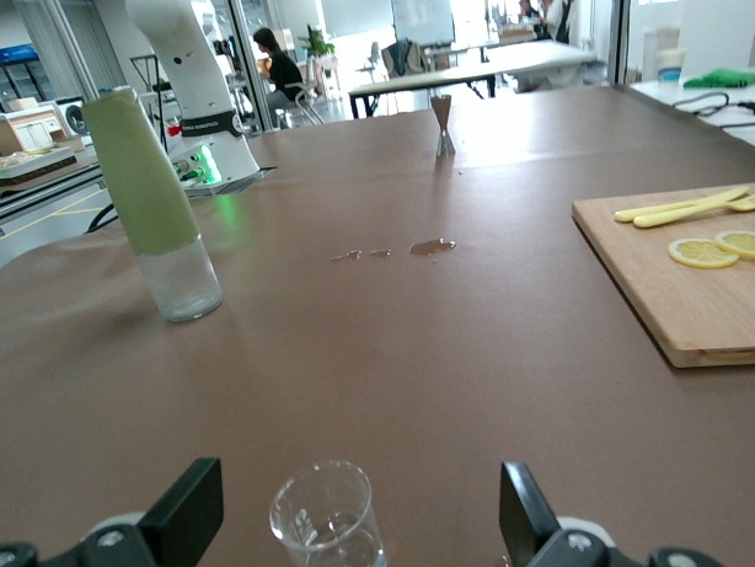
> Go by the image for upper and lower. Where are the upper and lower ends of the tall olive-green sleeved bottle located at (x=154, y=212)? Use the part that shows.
(x=105, y=91) and (x=197, y=317)
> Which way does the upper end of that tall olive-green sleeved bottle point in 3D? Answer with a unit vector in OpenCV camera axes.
[-0.17, -0.88, -0.43]
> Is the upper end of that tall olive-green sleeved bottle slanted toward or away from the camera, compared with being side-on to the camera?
Toward.
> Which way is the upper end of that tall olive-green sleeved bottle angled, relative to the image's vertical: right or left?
Left.
